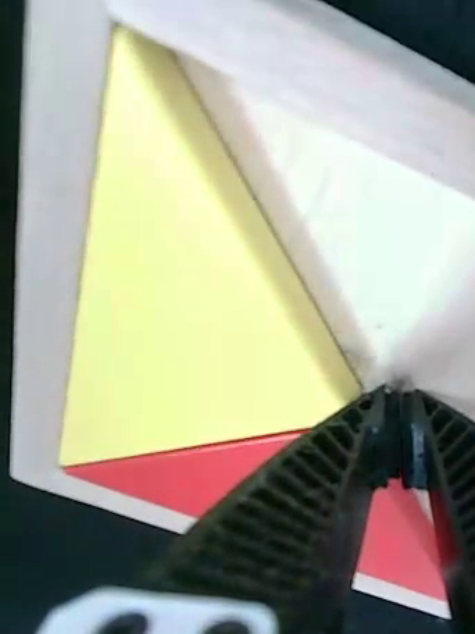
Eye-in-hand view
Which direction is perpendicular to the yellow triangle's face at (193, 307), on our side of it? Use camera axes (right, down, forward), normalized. x=-0.31, y=0.63, z=-0.72
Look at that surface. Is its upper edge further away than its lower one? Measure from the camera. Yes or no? No.
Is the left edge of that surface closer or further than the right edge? Further.
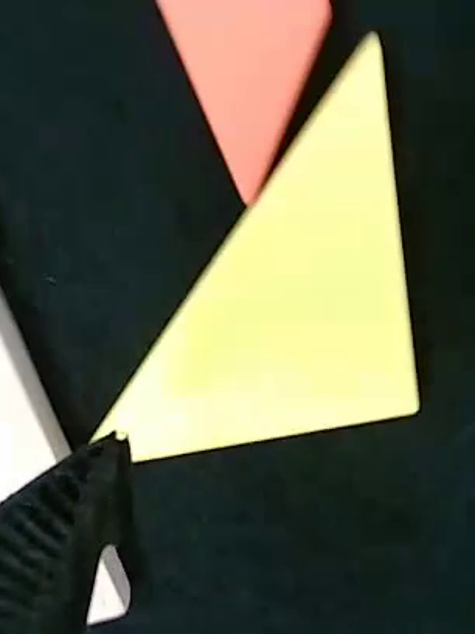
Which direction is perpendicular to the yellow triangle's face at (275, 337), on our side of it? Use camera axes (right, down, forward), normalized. x=0.03, y=0.28, z=-0.96
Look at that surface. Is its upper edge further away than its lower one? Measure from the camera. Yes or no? No.
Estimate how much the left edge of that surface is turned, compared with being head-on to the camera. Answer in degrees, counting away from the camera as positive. -5
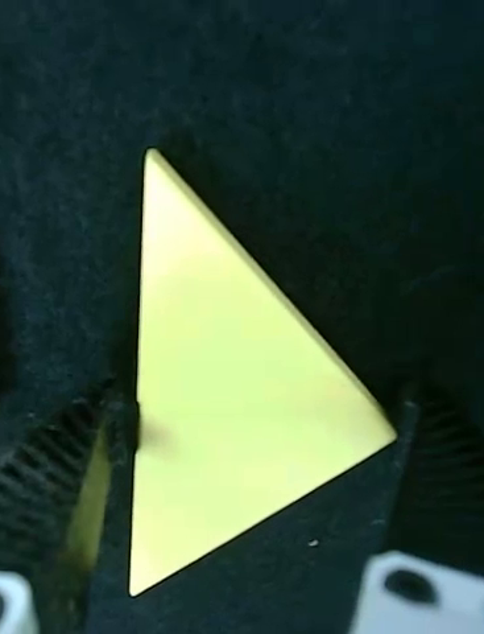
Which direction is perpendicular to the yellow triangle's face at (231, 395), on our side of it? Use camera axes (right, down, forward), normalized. x=-0.01, y=0.44, z=-0.90
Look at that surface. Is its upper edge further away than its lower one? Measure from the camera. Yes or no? No.
